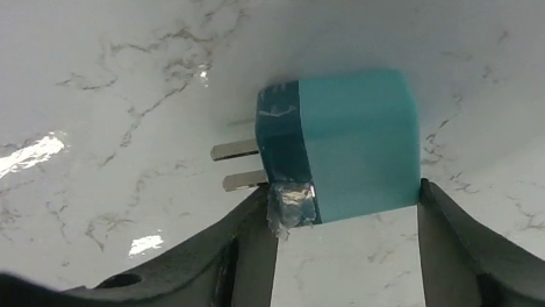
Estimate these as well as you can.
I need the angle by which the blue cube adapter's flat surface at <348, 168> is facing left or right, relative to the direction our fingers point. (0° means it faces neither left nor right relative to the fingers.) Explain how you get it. Normal (right, down, forward): x=0.00, y=0.56, z=-0.83
Fingers: x=0.11, y=-0.79, z=0.60
Result: Right by 9 degrees
